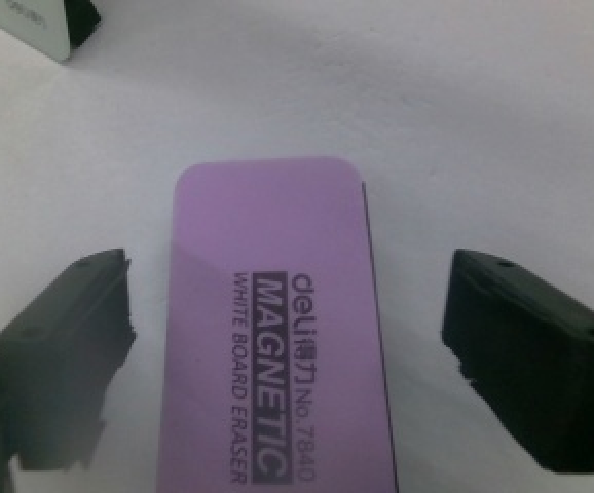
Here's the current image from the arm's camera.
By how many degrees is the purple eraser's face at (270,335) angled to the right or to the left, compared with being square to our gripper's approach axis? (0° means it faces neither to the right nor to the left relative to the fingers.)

6 degrees left.

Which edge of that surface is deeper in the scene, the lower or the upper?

Upper.

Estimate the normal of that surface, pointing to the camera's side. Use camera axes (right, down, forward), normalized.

(0.04, -0.36, -0.93)

